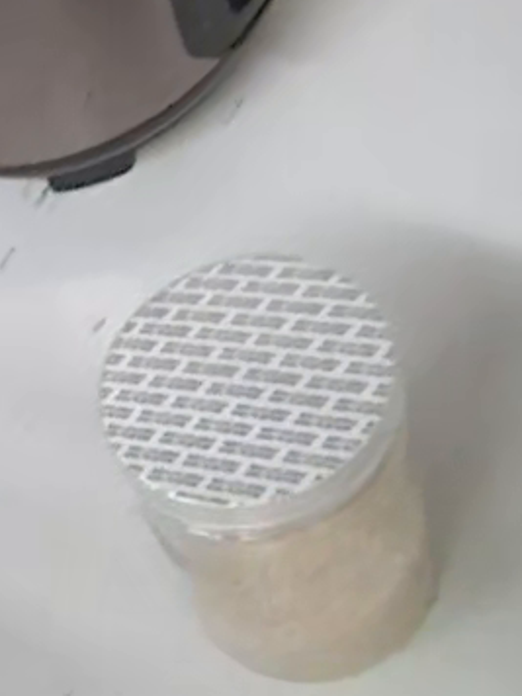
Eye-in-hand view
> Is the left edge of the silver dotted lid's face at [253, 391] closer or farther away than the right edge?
farther away
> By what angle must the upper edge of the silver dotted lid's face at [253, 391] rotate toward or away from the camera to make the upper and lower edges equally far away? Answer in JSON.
{"turn": "toward", "degrees": 33}
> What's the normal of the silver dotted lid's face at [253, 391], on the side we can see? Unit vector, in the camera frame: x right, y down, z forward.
(-0.17, -0.56, -0.81)
